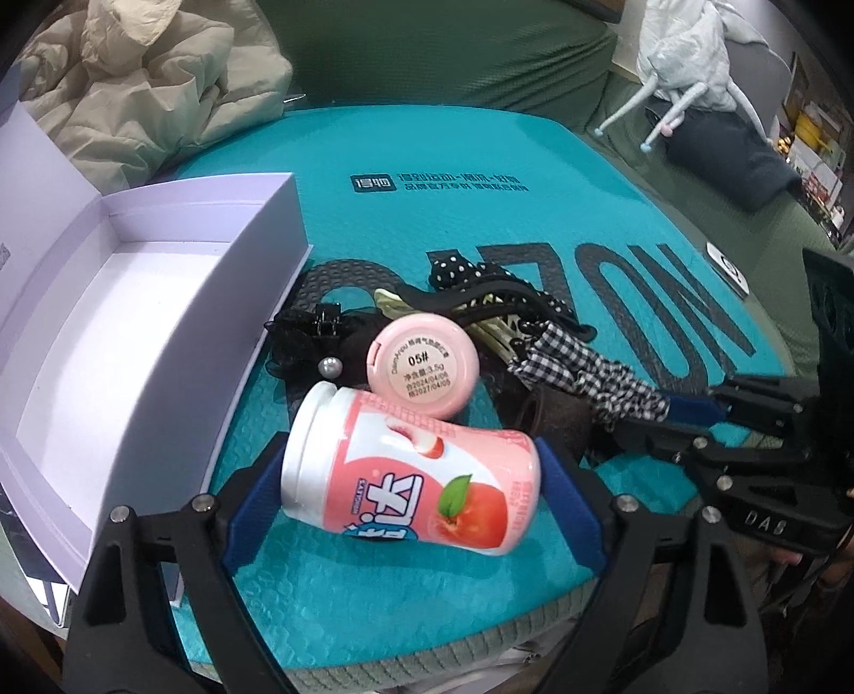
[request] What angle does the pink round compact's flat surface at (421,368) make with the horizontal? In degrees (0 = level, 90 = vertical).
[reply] 31°.
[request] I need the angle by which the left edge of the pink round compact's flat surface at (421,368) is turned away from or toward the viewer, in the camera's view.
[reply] Toward by 2°.
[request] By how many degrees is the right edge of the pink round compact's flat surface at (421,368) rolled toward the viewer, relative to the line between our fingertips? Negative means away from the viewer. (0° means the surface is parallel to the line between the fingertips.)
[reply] 0
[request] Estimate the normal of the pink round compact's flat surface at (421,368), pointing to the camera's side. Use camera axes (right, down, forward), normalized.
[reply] [0.05, -0.06, -1.00]
